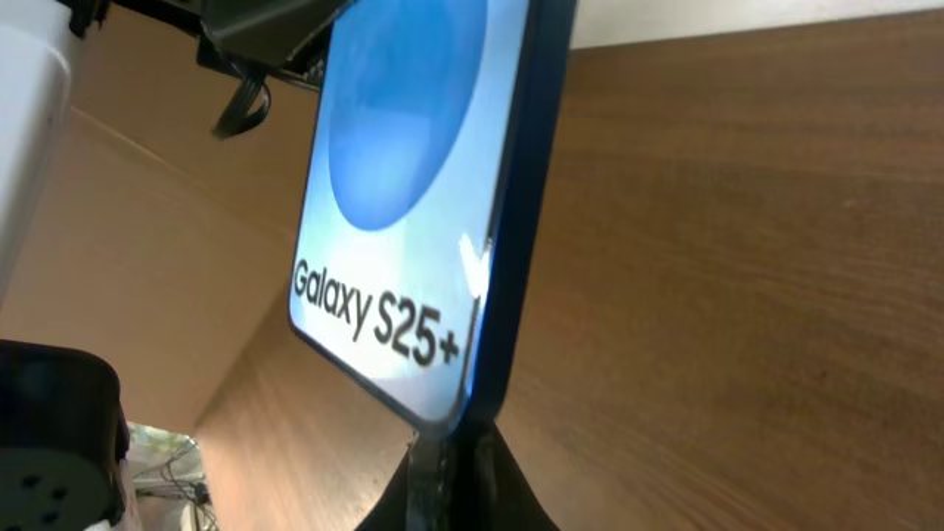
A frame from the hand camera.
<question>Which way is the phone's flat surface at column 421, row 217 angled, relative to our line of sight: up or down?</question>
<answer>Up.</answer>
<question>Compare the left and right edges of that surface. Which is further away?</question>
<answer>Left.</answer>
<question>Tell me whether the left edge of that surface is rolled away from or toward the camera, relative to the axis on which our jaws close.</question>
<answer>Away.</answer>
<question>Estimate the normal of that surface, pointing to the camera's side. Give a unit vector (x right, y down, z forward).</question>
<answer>x=-0.76, y=-0.12, z=-0.64</answer>
